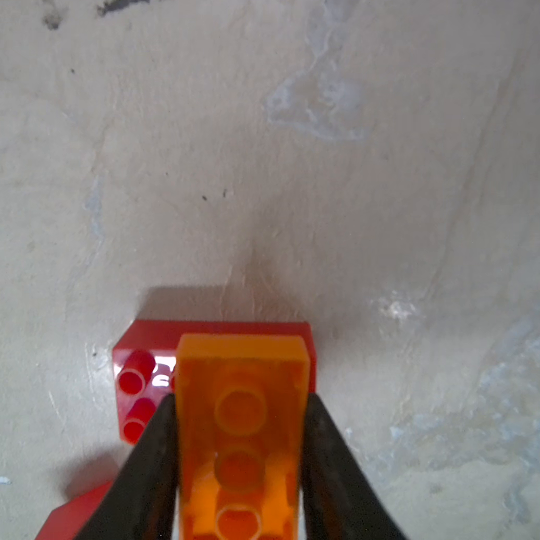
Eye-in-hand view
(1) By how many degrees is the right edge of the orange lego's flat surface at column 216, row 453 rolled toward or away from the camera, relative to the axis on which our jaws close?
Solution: toward the camera by 2 degrees
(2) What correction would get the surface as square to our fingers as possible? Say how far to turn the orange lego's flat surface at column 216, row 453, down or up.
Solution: turn it down by 25 degrees
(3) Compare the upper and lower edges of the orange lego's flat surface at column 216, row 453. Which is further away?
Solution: the lower edge
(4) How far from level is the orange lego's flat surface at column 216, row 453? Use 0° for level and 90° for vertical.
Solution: 10 degrees
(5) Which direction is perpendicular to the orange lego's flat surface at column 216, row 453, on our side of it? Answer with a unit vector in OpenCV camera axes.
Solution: [0.06, 0.15, -0.99]
